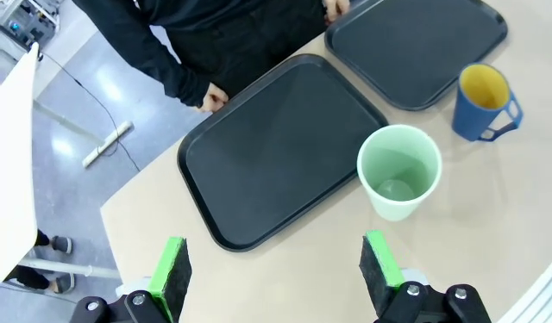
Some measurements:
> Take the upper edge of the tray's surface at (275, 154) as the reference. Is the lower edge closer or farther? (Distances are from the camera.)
Closer.
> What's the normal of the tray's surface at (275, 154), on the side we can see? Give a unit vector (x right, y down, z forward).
(-0.30, -0.35, -0.89)
